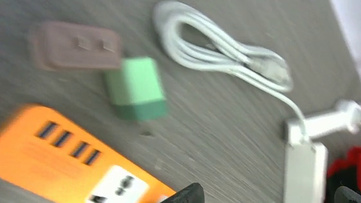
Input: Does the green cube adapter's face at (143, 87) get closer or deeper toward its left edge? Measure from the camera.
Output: closer
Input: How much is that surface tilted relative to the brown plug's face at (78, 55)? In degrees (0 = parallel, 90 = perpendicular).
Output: 5°
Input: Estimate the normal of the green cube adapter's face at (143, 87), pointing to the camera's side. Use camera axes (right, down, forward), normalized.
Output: x=0.41, y=-0.08, z=-0.91
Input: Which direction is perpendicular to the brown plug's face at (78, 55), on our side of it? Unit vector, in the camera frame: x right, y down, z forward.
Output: x=0.47, y=-0.03, z=-0.88
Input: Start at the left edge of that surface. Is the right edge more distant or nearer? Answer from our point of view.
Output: more distant
